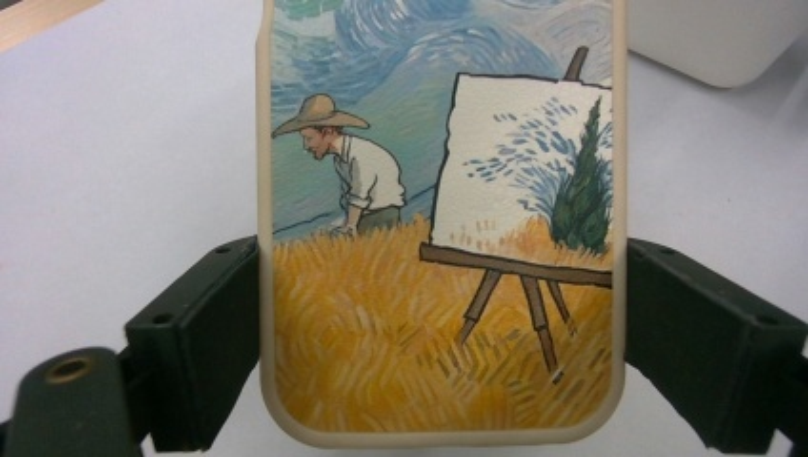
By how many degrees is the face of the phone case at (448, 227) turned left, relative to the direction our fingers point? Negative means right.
1
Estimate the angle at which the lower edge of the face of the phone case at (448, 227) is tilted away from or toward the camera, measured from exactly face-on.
1° away from the camera.
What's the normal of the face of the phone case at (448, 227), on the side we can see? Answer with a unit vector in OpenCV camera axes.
[-0.01, 0.01, -1.00]
